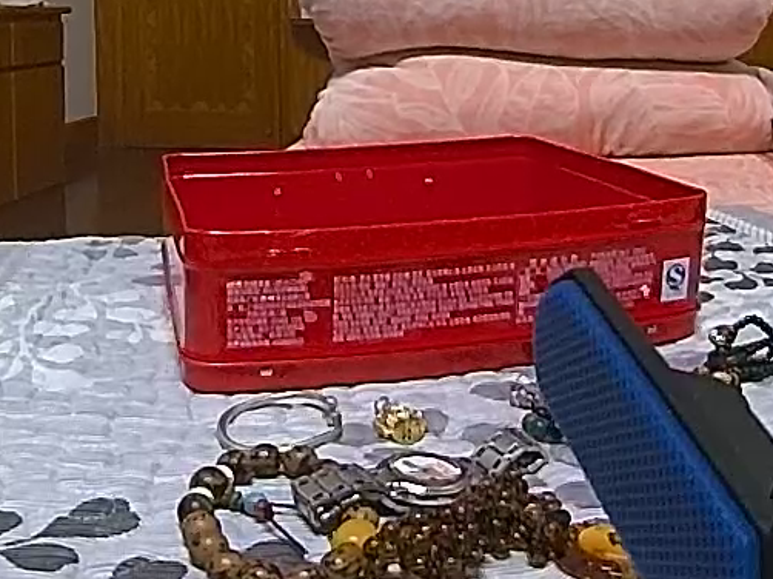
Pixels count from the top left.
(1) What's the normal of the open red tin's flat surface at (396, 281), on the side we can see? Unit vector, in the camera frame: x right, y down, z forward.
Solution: x=0.27, y=0.27, z=-0.93
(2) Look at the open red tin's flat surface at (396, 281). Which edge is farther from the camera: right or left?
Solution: the right edge
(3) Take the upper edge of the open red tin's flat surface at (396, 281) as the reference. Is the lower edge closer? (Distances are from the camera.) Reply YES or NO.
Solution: NO
